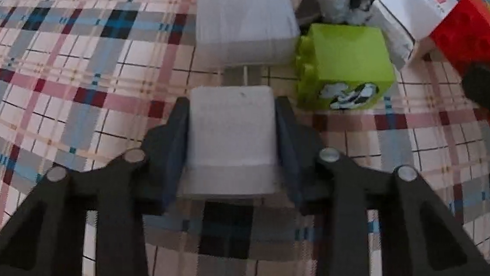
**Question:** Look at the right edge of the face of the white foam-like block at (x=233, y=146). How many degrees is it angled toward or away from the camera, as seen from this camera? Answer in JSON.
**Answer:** {"direction": "toward", "degrees": 2}

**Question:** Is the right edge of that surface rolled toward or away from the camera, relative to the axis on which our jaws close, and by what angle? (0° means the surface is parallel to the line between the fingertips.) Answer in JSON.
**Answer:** {"direction": "toward", "degrees": 3}

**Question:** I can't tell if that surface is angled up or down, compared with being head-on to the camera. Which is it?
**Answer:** up

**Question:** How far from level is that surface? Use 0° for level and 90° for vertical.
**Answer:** 4 deg

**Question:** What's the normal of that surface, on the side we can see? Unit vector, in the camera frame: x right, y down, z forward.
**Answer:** (0.01, -0.23, -0.97)

